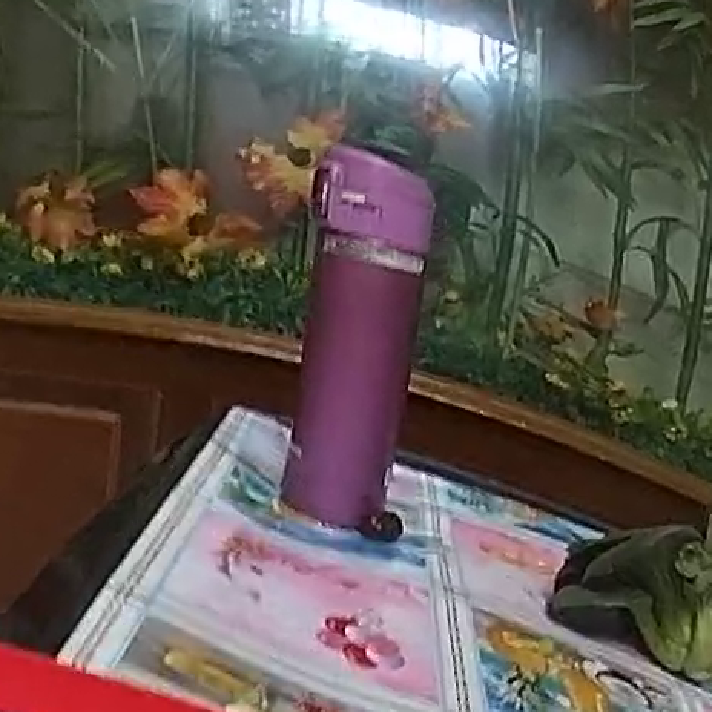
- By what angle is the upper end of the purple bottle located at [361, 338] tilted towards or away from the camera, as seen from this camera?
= 7 degrees towards
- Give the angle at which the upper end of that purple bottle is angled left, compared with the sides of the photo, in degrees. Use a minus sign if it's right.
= -9
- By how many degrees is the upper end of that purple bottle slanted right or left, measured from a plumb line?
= 2 degrees left
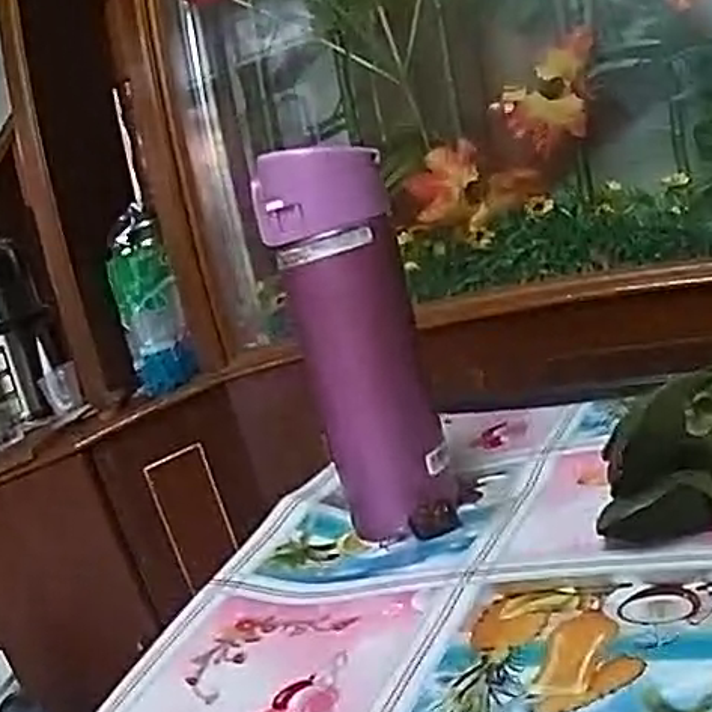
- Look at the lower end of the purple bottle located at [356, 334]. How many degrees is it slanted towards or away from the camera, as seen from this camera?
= 9 degrees away
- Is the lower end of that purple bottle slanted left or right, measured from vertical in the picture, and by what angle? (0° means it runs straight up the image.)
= 14 degrees right
